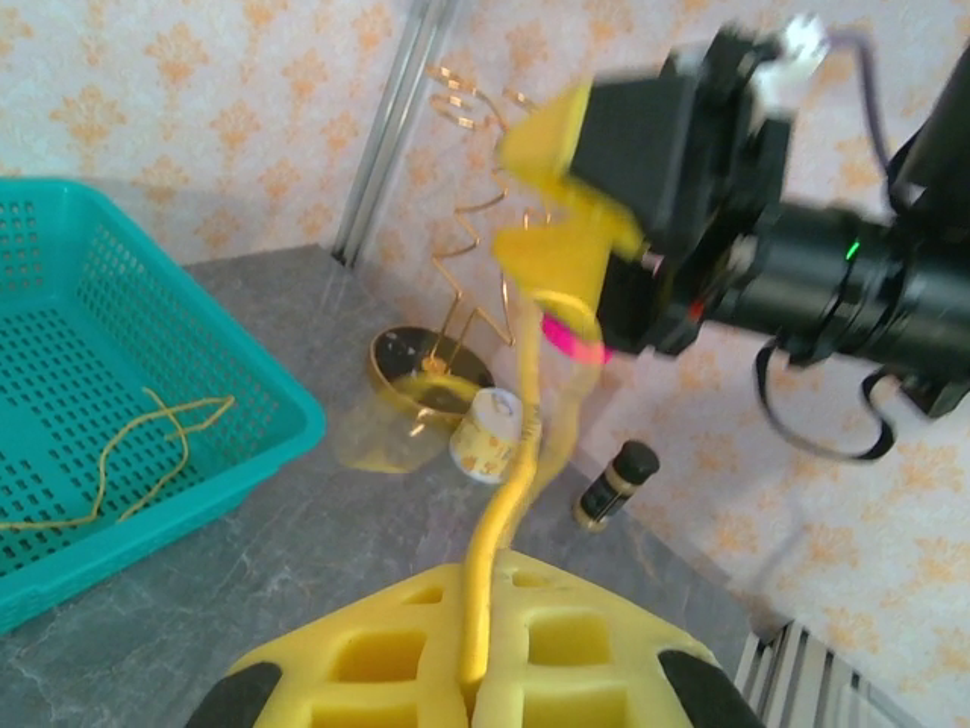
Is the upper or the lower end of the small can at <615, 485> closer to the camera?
Upper.

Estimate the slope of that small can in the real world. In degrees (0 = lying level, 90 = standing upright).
88°.

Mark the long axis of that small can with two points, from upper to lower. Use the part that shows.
<650, 448> and <580, 523>

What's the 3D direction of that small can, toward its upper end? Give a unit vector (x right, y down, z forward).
[0.43, -0.71, -0.56]

